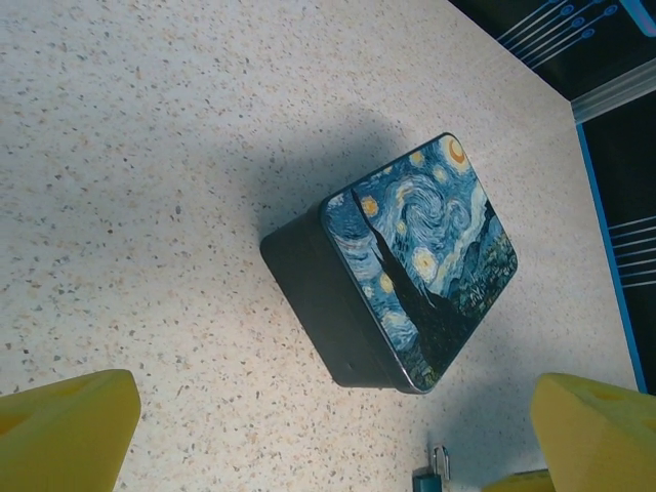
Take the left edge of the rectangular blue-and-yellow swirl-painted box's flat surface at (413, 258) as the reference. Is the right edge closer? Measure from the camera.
No
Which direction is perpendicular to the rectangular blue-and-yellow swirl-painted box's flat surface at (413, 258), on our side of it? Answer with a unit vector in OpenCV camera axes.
x=0.59, y=-0.25, z=-0.77
